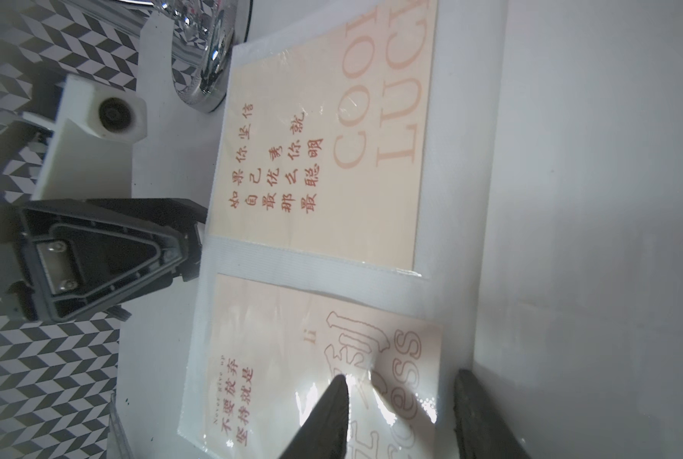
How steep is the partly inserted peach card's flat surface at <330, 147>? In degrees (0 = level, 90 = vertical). 4°
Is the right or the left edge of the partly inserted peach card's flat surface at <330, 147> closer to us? right
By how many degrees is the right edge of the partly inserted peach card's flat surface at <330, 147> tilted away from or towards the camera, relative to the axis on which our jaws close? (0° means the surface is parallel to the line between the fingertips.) 31° towards
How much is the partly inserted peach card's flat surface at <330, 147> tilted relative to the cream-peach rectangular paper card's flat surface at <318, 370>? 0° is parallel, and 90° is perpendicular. 5°
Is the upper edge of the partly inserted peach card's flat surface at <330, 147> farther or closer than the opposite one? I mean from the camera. farther
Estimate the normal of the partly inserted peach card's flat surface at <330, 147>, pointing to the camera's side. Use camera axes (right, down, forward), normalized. x=-0.63, y=-0.12, z=-0.77
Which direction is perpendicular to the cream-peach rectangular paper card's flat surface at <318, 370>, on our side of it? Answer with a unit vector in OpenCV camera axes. x=-0.59, y=-0.06, z=-0.81
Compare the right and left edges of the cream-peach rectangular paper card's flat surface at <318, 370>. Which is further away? left
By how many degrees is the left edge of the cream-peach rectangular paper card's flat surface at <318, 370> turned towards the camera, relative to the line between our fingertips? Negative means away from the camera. -28
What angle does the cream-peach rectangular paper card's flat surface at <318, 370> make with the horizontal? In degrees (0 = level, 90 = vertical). 5°
